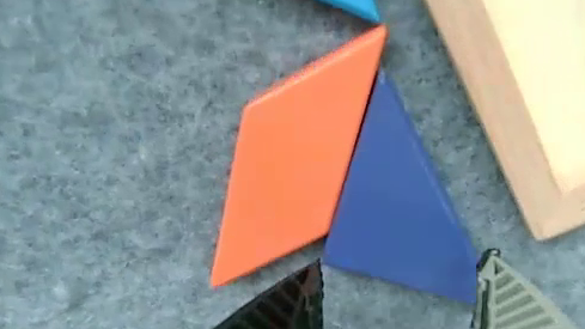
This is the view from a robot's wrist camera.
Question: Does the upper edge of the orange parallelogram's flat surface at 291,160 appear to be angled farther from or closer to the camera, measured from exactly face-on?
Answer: closer to the camera

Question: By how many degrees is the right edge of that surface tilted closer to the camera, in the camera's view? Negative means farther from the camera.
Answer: 8

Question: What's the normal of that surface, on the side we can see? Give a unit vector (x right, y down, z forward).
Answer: x=-0.13, y=0.35, z=-0.93

